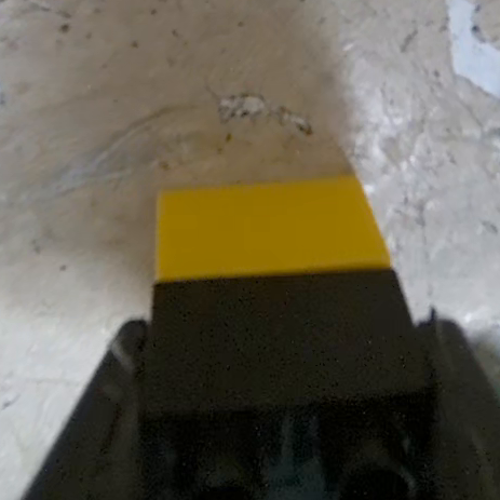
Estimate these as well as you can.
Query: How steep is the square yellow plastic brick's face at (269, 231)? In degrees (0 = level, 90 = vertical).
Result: 87°
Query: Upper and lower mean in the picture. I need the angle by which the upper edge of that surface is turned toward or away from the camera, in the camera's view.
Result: 56° away
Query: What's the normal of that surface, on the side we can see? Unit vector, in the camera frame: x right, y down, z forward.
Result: (-0.03, -0.81, -0.58)
